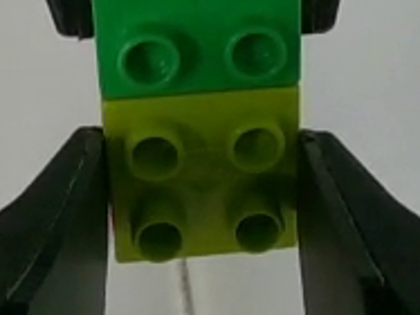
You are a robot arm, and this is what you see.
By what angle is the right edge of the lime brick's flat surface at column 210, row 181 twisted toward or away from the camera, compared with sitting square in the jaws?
4 degrees away from the camera
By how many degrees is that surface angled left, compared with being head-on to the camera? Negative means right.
-5
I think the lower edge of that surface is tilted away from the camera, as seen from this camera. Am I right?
yes
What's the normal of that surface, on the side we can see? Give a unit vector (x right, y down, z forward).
[0.07, 0.49, -0.87]
